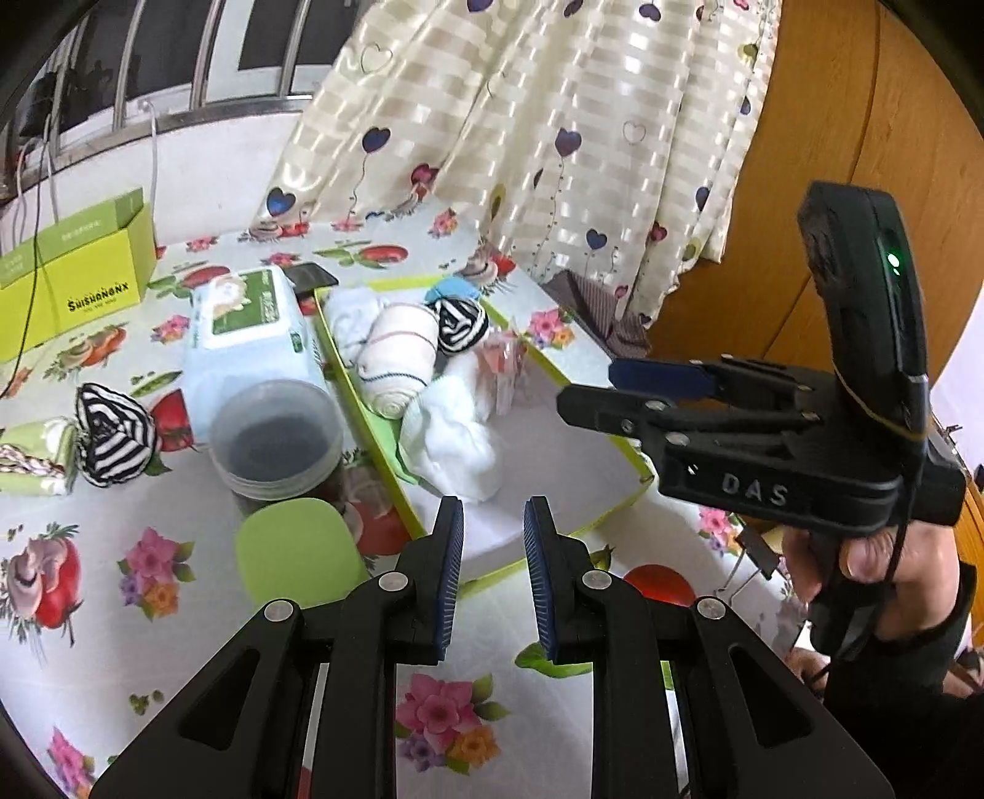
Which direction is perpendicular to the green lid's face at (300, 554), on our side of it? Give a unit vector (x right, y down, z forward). [0.25, -0.72, -0.65]
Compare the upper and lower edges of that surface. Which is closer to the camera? lower
